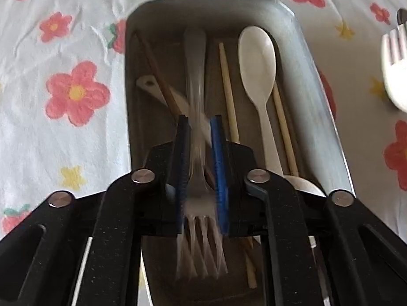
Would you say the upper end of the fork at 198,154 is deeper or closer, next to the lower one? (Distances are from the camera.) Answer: Deeper
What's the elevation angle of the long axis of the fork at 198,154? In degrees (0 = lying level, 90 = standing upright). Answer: 1 deg
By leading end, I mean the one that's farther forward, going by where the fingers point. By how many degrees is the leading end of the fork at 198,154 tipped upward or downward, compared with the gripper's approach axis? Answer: Up by 43 deg
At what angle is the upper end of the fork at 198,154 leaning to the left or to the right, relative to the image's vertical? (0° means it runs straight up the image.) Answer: Left by 2 deg
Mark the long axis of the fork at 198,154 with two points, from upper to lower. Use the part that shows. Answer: 194,28 and 204,277
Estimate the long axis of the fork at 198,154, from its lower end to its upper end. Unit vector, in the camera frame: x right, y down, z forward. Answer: (-0.04, -0.98, 0.19)
